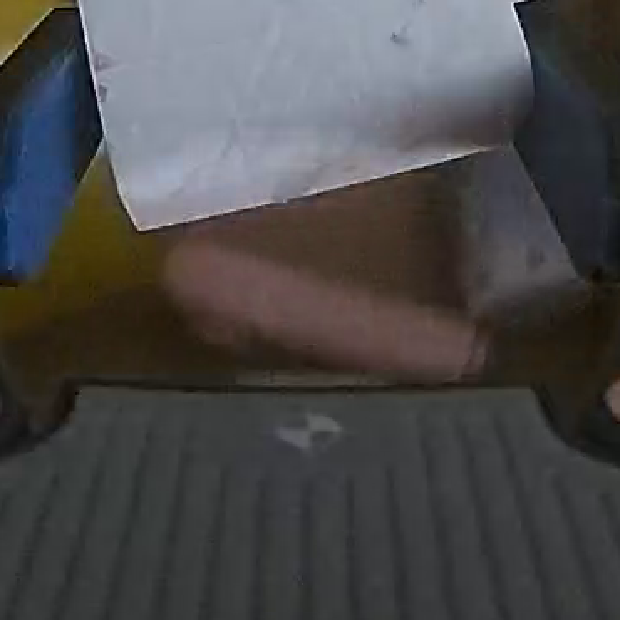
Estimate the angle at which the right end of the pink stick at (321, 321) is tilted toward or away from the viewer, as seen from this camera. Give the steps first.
Ends: right (488, 360); left (156, 276)
Axis, left to right (right, down, forward): (0.96, 0.26, -0.07)
Result: Toward by 3 degrees.

